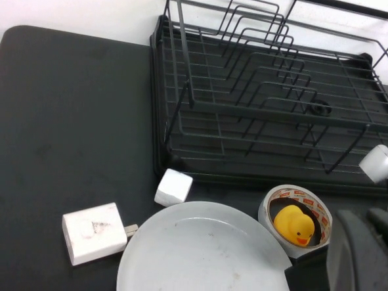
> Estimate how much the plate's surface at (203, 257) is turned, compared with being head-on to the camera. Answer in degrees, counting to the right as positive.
16
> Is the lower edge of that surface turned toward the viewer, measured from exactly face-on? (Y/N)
Y
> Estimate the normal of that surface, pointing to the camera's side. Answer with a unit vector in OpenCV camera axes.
(0.24, -0.63, -0.74)
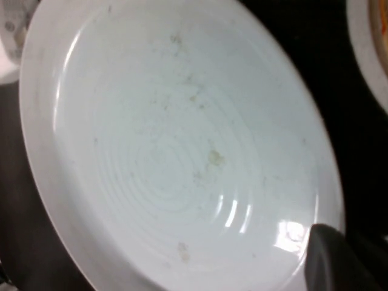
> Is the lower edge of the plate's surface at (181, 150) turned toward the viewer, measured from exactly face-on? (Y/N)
N
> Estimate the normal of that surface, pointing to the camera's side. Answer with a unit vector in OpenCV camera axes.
(-0.62, 0.31, -0.72)
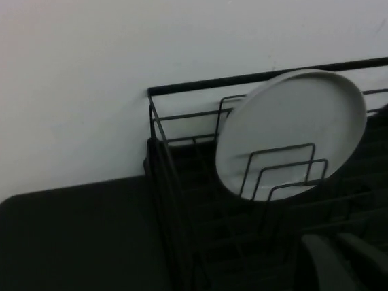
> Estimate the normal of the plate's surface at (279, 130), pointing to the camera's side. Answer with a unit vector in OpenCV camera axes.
(0.21, 0.55, -0.81)
